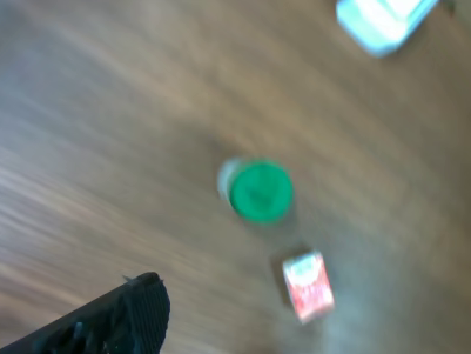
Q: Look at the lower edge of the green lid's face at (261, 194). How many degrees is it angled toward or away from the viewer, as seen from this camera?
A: 7 degrees away
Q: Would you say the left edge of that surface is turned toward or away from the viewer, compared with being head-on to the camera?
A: toward
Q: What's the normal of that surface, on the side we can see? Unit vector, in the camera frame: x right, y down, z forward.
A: (0.20, 0.07, -0.98)
